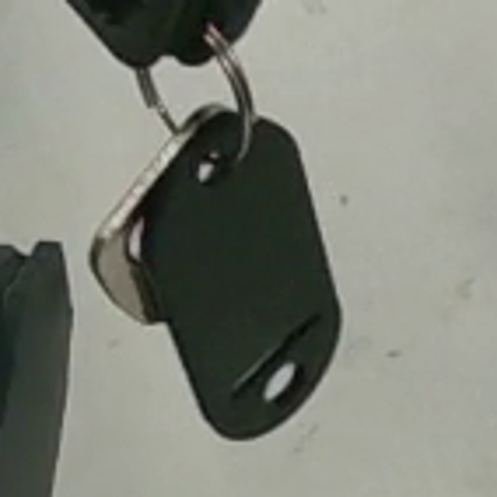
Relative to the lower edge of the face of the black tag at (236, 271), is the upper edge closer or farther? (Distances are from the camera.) Closer.
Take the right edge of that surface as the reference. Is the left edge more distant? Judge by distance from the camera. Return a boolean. False
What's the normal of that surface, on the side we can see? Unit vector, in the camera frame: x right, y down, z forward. (0.57, 0.32, -0.76)
